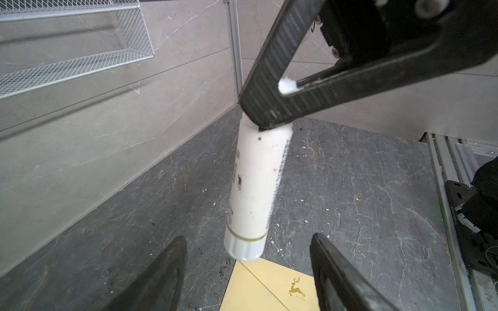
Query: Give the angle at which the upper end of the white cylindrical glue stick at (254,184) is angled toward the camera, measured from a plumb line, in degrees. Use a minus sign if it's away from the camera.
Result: -19
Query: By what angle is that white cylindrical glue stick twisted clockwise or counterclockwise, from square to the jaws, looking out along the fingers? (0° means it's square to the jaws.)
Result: 9 deg clockwise.
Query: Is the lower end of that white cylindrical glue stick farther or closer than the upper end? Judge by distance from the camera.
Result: Farther.
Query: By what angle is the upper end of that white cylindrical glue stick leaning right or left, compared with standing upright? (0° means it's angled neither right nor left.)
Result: 16 deg right.
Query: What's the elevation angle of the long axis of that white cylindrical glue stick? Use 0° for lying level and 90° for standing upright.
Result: 66 deg.
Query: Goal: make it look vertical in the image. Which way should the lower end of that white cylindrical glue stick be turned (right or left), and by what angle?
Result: Turn it 10 deg right.
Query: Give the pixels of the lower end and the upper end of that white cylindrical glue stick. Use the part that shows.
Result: (240,261) and (266,118)
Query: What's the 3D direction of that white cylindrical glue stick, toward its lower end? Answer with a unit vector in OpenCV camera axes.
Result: x=-0.16, y=0.92, z=0.35
